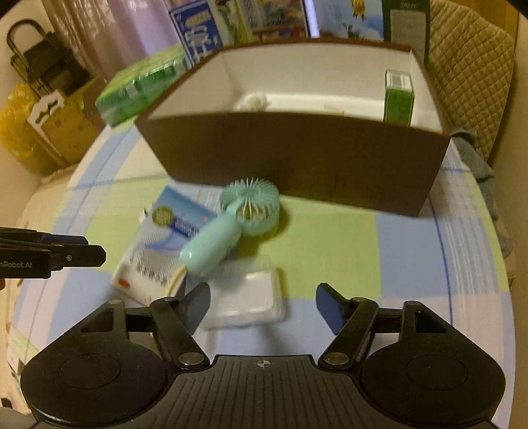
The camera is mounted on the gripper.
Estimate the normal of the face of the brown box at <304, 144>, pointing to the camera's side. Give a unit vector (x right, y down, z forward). x=-0.33, y=0.81, z=-0.48
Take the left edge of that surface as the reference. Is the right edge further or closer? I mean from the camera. Closer
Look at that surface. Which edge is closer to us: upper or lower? Upper
